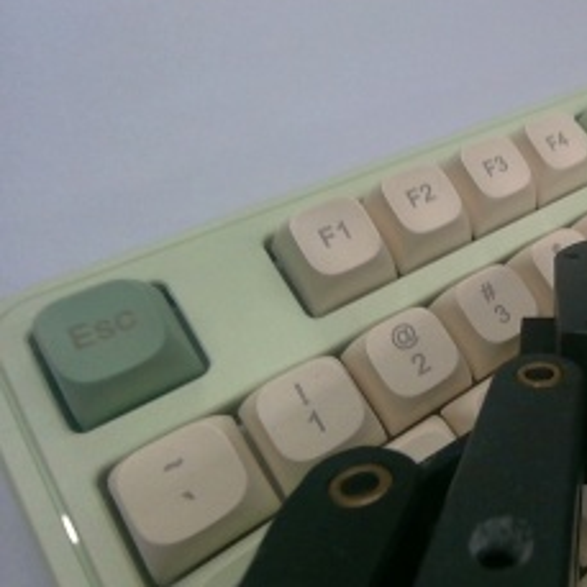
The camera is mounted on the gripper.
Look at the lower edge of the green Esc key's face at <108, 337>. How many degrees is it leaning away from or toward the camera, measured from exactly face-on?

18° toward

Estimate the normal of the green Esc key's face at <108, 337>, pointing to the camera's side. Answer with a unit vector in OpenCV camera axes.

x=0.02, y=-0.35, z=-0.93

